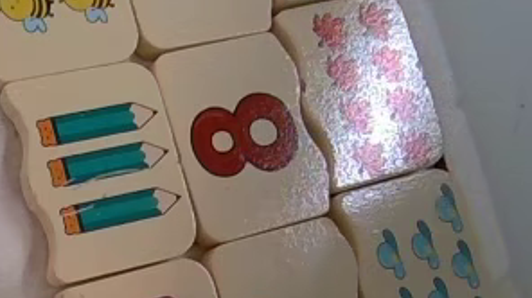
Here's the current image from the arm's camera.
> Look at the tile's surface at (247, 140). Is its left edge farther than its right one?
No.
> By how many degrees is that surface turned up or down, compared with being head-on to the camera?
Up by 21°.
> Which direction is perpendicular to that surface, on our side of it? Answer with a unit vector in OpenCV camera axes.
(0.51, -0.30, -0.81)
